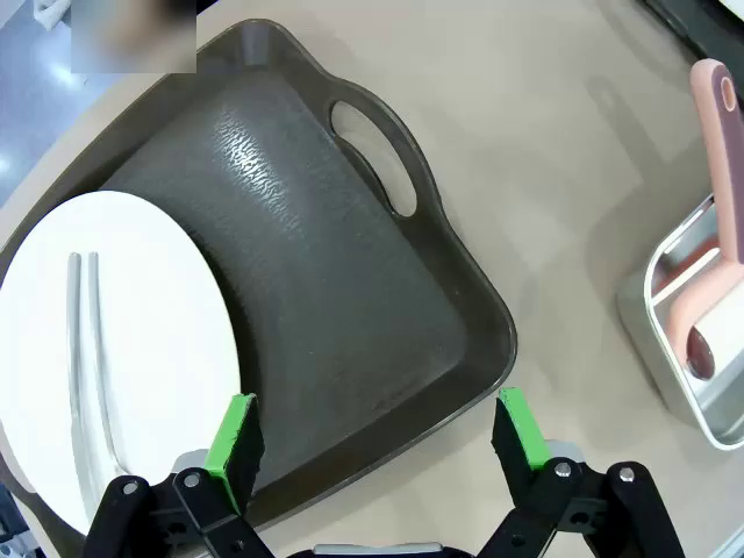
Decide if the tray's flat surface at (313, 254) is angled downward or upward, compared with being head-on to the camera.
Up.

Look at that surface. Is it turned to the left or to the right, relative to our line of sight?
Left.

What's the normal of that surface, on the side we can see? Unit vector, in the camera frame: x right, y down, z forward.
[-0.11, -0.12, -0.99]

